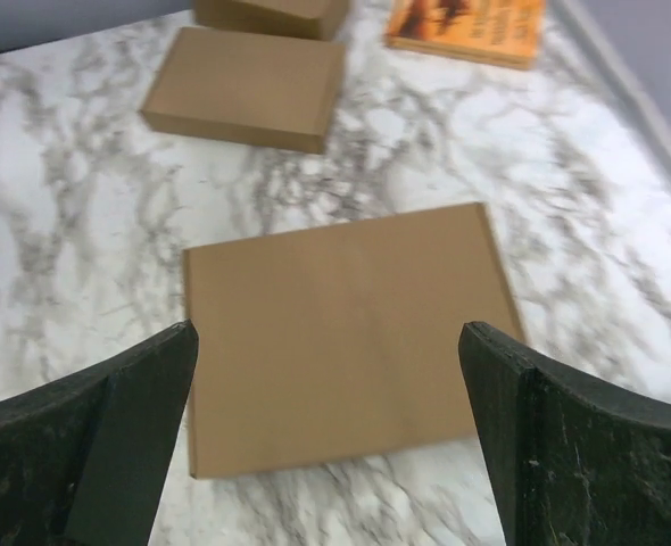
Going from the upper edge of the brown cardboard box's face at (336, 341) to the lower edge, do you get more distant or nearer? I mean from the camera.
nearer

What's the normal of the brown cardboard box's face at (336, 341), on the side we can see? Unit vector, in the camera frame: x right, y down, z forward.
x=-0.06, y=-0.38, z=-0.92

